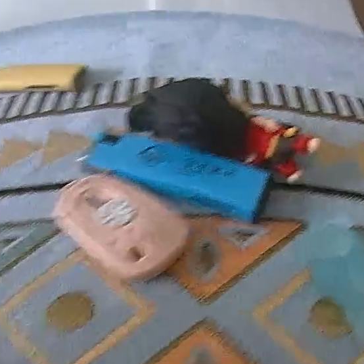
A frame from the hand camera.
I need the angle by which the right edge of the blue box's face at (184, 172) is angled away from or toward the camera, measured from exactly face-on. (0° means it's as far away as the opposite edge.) Toward by 5 degrees
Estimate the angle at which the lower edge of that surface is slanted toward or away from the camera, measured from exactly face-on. Toward by 32 degrees
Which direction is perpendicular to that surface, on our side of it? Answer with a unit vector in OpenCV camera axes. x=-0.08, y=-0.50, z=-0.86
